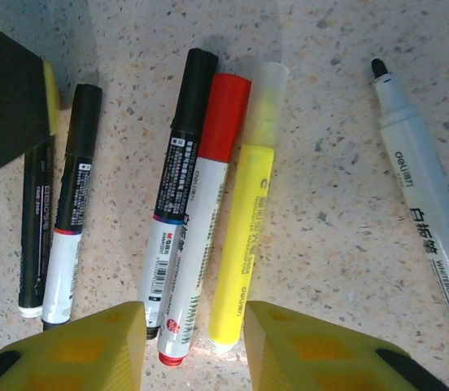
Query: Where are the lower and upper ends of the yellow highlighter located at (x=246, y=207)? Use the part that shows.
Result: (x=220, y=351) and (x=272, y=62)
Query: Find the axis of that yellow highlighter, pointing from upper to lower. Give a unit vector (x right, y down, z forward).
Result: (-0.17, 0.98, 0.09)
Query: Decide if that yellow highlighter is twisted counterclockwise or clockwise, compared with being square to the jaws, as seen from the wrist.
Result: CW
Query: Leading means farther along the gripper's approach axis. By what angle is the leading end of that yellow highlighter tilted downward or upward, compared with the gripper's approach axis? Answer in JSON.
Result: {"direction": "up", "degrees": 70}
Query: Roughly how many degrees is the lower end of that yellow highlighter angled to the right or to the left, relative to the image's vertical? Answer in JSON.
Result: {"direction": "left", "degrees": 10}
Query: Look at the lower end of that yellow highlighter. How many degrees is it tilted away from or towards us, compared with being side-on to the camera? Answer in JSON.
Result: {"direction": "away", "degrees": 8}
